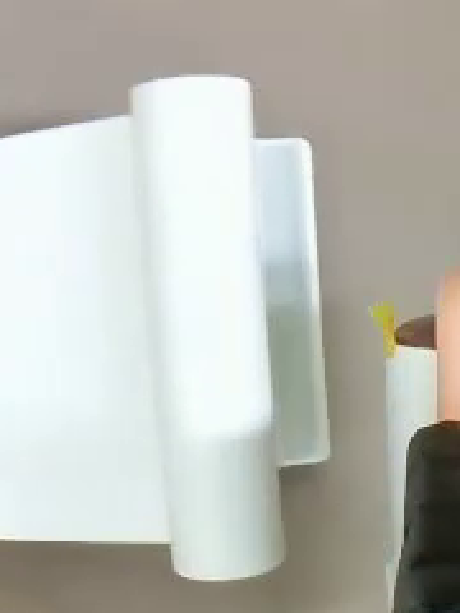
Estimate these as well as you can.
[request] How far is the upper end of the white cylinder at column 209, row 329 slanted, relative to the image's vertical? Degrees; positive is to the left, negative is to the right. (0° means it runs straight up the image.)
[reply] 3
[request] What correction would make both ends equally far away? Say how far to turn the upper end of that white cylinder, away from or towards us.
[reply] turn it away from us by 4°
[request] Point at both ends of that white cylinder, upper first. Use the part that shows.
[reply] column 198, row 77 and column 228, row 579
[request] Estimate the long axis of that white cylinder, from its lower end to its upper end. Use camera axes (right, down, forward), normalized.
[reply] (-0.06, -1.00, -0.05)
